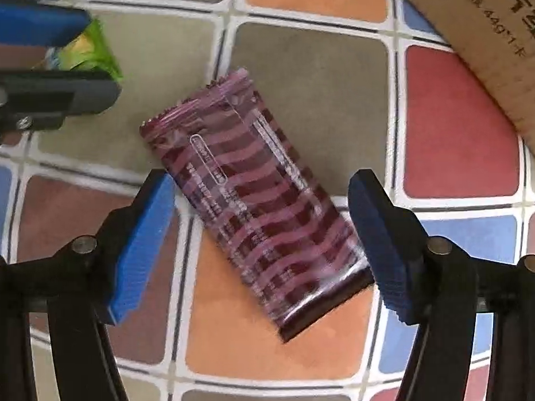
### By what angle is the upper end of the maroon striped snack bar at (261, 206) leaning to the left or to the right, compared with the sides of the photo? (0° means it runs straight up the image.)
To the left by 32 deg

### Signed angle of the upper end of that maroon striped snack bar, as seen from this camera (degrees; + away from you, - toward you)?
-1

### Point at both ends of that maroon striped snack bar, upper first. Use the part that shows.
(194, 93) and (332, 313)

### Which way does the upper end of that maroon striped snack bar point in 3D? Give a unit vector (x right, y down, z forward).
[-0.52, -0.85, -0.02]

